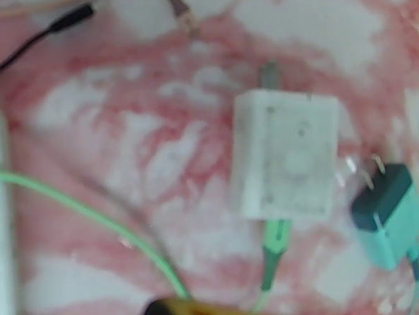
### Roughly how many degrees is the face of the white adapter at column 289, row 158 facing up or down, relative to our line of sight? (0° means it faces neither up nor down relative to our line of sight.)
3° down

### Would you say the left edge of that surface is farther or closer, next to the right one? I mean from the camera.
closer

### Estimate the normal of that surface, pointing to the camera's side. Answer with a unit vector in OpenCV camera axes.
x=0.29, y=0.04, z=-0.96

